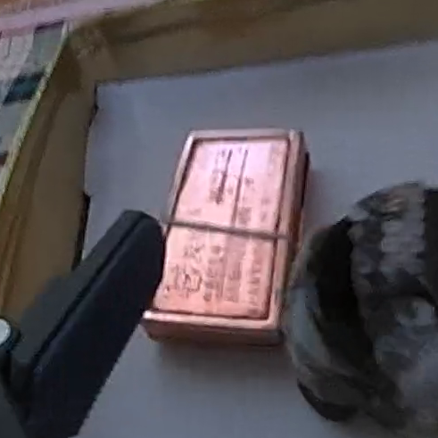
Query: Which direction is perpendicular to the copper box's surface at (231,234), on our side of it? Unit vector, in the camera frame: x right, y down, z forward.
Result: x=-0.26, y=-0.55, z=-0.79
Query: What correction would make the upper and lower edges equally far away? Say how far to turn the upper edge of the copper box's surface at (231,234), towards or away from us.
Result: turn it towards us by 33 degrees
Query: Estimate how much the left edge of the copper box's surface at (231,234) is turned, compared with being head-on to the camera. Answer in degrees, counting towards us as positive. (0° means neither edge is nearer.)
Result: -17
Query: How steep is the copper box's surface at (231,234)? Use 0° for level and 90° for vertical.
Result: 2 degrees
